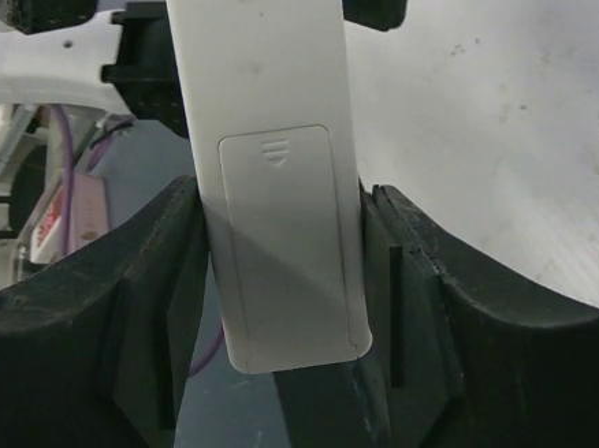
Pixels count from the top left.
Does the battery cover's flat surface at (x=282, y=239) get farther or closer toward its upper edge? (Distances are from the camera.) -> closer
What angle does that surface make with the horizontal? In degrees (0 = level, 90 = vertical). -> 68 deg
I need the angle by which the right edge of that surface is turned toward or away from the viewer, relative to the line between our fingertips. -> away by 4 deg
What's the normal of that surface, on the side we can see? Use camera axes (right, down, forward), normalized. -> [0.08, 0.47, -0.88]
